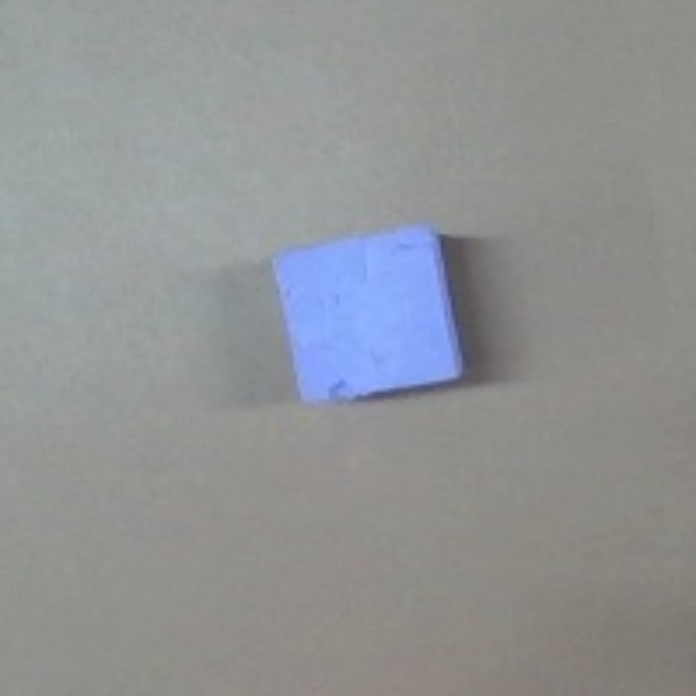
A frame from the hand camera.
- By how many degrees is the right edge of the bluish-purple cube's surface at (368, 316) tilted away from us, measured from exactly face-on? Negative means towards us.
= -5
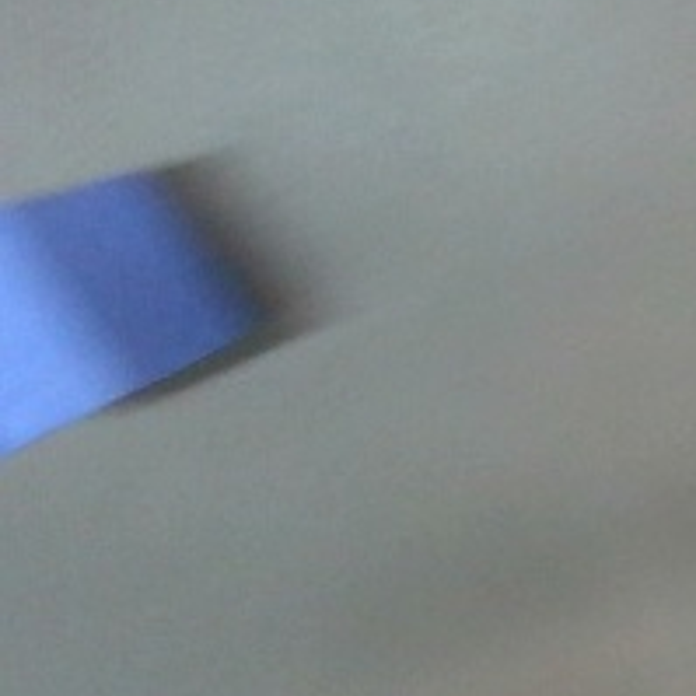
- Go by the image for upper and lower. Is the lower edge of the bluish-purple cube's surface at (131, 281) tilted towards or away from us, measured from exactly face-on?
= towards
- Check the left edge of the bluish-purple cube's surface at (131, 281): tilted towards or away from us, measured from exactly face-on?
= towards
